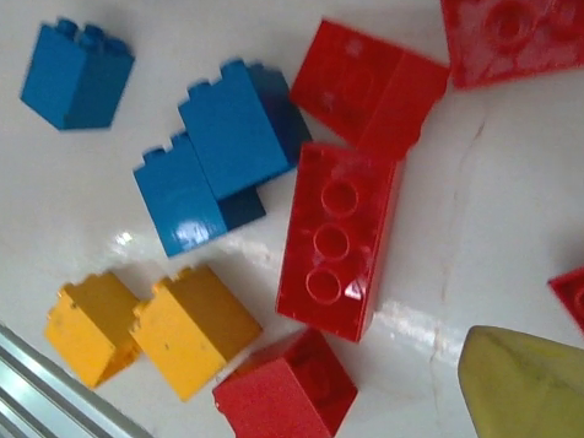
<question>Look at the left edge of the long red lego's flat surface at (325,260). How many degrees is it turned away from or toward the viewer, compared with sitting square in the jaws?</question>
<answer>away by 30°</answer>
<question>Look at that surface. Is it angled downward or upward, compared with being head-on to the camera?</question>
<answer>down</answer>
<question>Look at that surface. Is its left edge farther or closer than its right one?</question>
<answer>farther</answer>
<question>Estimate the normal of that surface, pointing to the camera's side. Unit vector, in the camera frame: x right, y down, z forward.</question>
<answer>[-0.36, 0.14, -0.92]</answer>
